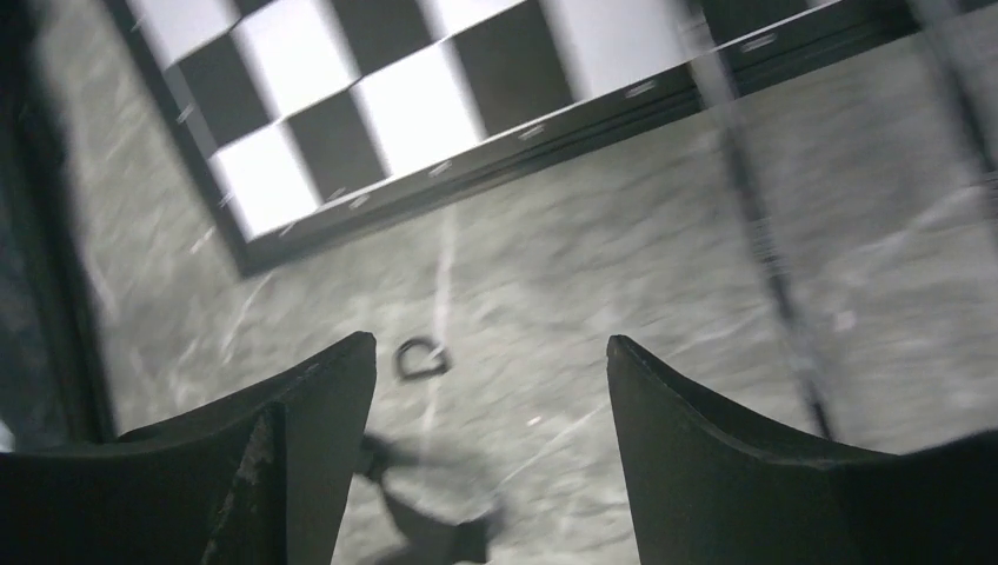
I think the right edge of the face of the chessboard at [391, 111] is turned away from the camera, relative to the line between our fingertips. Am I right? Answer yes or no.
no
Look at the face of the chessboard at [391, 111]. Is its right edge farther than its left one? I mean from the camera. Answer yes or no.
no
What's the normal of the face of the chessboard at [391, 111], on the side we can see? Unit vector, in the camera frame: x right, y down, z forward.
[-0.24, 0.31, -0.92]
